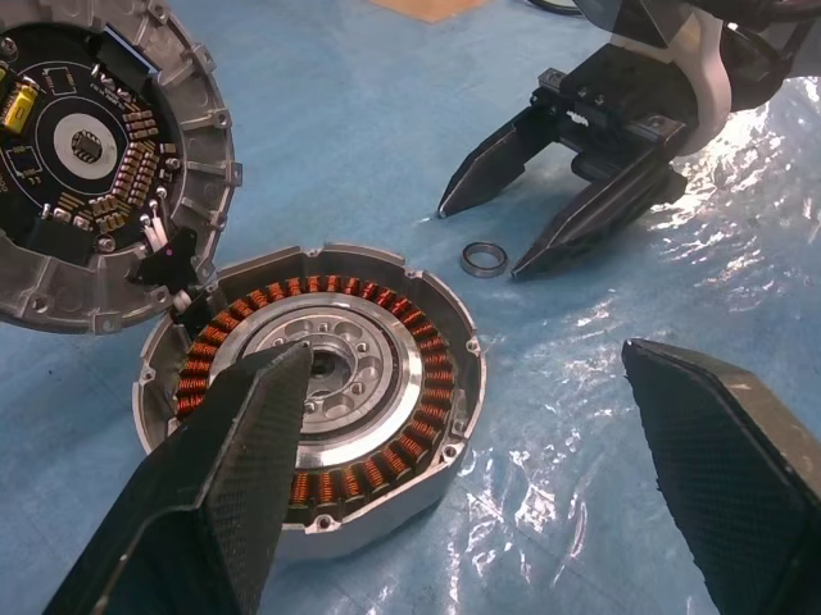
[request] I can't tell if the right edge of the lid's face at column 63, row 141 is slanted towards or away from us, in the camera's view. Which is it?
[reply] Away from us.
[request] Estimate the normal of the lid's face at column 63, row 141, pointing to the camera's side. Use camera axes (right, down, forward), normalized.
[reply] (0.87, 0.07, -0.49)
